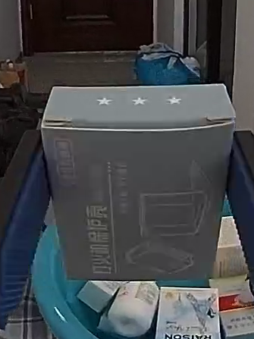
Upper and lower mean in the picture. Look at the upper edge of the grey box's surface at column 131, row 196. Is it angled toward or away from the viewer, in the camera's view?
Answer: Toward the viewer
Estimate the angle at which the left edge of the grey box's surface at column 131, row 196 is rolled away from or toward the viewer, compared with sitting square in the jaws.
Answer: 0°
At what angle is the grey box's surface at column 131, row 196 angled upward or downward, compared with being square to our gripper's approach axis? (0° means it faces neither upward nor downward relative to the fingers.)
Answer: 5° downward
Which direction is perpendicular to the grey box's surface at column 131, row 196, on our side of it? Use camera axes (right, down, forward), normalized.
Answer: [-0.01, 0.62, -0.78]
